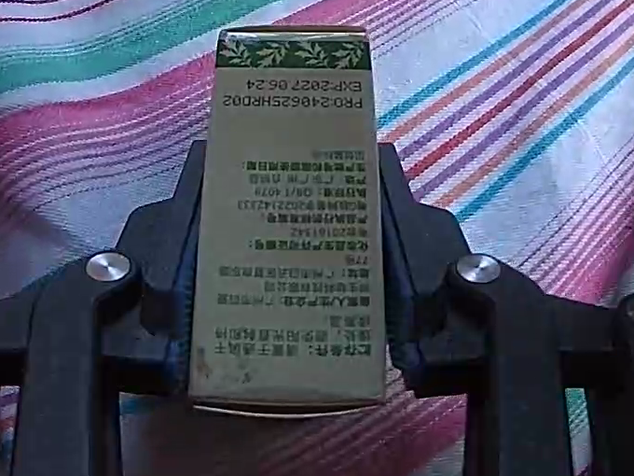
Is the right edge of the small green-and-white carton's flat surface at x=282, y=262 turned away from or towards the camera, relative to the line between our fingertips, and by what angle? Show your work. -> Normal (right, down, forward): x=0.00, y=-0.33, z=-0.94
Line between the fingertips: x=1.00, y=-0.01, z=0.06
Result: towards by 3°
